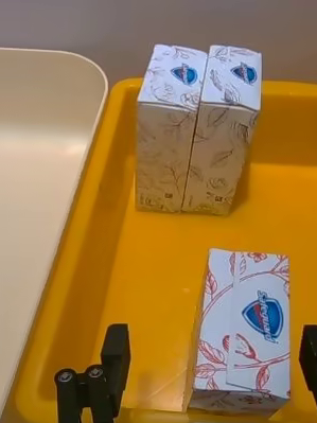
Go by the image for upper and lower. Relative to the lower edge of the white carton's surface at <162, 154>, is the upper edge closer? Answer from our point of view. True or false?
true
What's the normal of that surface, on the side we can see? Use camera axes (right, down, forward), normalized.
(-0.12, 0.78, -0.62)
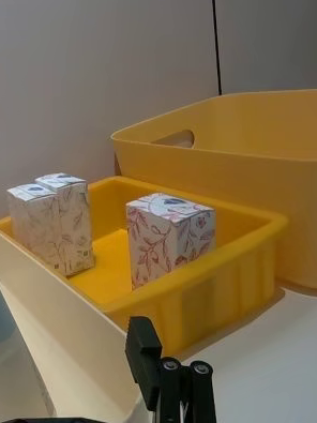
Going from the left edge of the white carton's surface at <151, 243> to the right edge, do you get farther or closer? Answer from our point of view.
closer
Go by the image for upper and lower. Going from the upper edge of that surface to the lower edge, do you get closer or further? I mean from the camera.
further
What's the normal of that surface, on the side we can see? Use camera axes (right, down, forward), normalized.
(-0.79, 0.26, -0.56)
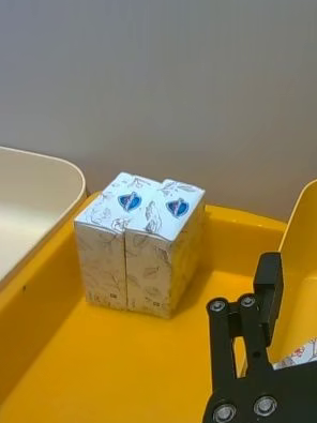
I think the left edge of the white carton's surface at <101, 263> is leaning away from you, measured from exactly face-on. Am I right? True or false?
true
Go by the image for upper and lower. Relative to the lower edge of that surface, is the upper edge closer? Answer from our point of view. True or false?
true
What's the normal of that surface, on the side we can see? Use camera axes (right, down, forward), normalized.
(-0.40, 0.65, -0.65)
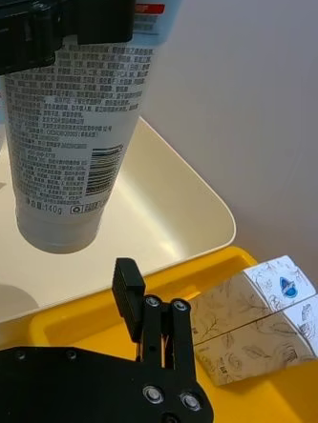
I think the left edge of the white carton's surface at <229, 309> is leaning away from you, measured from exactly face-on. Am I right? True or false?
true
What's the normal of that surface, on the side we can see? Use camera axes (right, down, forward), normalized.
(-0.65, 0.20, -0.73)
